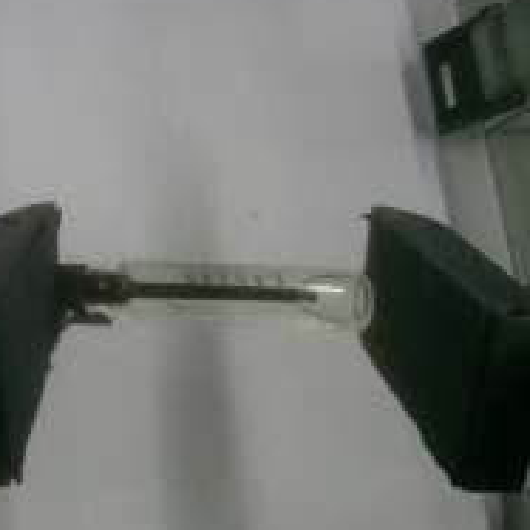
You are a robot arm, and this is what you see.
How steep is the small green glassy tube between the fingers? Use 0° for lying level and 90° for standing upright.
9°

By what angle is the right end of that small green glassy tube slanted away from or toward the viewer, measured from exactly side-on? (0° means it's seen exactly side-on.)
away from the viewer by 2°

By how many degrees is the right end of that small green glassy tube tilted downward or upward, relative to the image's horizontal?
downward by 3°

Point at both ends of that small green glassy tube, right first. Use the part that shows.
(x=372, y=303) and (x=85, y=289)

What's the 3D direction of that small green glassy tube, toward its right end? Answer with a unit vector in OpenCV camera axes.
(0.99, 0.04, 0.10)

